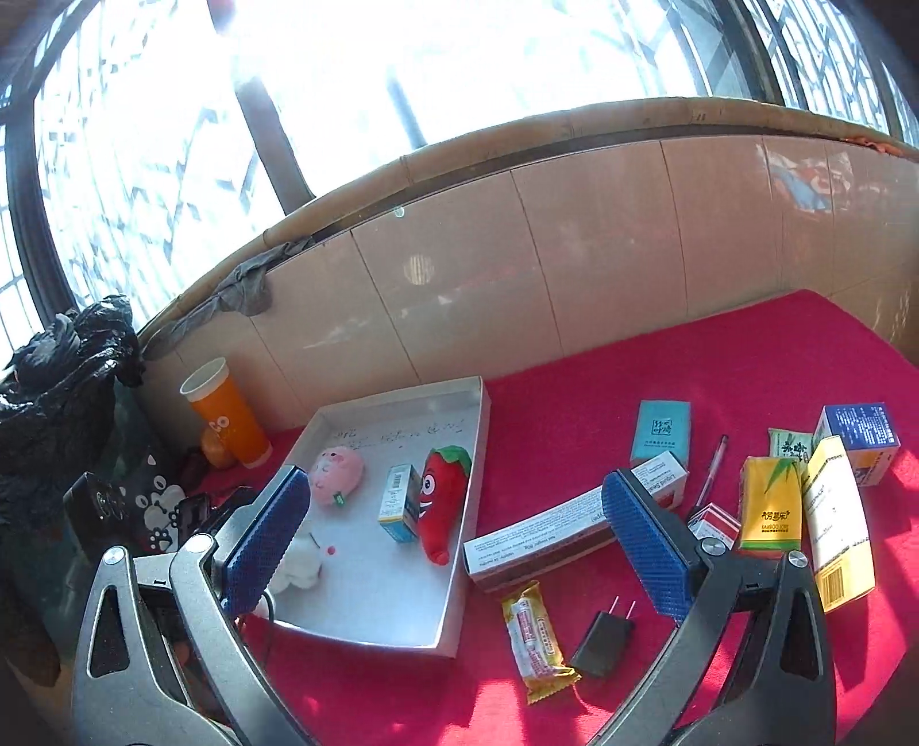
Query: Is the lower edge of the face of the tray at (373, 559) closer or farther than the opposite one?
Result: closer
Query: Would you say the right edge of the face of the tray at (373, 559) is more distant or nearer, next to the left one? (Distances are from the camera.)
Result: nearer
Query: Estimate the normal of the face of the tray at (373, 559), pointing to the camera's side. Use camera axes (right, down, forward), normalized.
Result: (-0.33, -0.79, -0.51)
